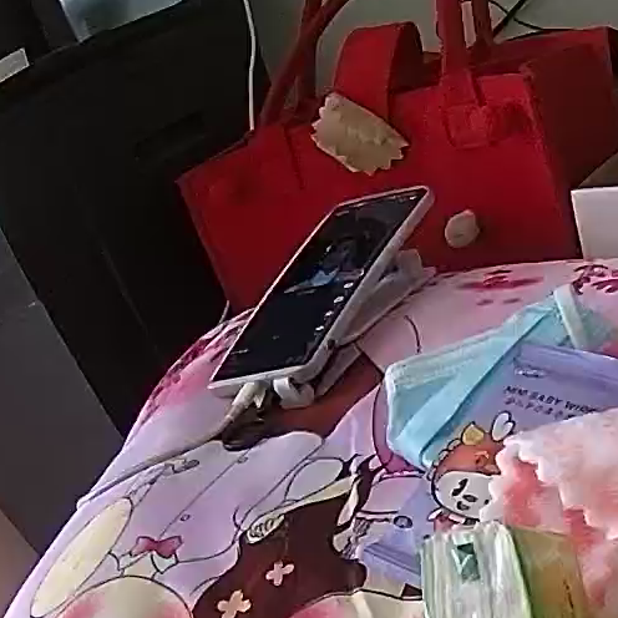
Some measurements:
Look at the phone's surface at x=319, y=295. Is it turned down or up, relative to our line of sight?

up

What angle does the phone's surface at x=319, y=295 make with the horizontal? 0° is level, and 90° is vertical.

13 degrees

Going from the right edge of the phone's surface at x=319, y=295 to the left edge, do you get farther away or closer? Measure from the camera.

farther away

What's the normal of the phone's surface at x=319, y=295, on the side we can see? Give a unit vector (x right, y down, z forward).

x=-0.49, y=-0.73, z=-0.48

